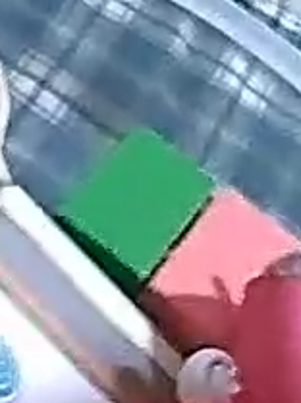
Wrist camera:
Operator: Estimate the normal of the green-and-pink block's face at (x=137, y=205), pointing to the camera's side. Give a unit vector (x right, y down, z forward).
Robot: [0.40, -0.59, -0.70]
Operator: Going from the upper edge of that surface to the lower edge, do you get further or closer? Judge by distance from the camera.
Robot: Closer
